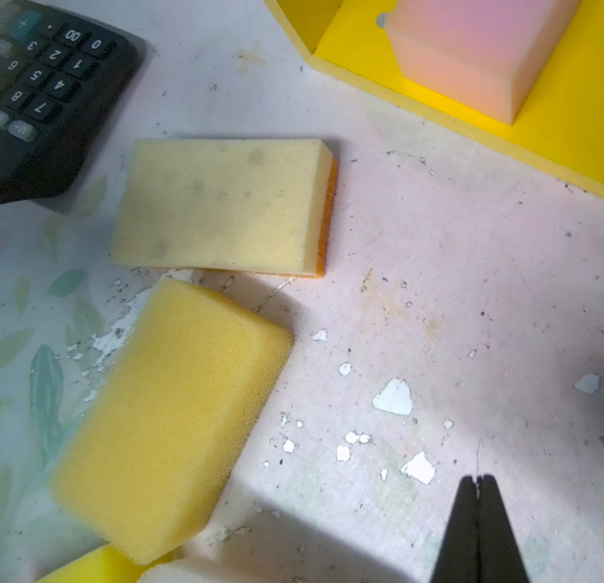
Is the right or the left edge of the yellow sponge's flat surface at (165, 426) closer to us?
Right

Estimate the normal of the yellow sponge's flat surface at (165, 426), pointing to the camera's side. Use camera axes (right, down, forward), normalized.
(-0.56, -0.20, -0.81)

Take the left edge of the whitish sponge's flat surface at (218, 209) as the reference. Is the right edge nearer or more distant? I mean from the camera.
Nearer

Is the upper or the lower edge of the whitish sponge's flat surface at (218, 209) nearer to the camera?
Lower

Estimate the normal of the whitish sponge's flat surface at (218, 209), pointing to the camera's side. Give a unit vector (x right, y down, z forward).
(-0.56, -0.18, -0.81)

